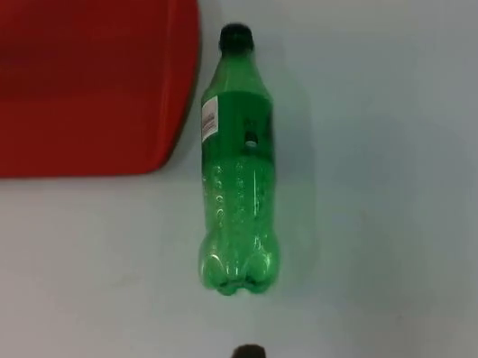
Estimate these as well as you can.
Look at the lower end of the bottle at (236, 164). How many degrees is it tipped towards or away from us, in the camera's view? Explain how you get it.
Ends: lower (239, 294); upper (233, 23)
Axis, upper to lower (right, down, forward): (0.02, 0.92, -0.40)
Result: 27° towards us.
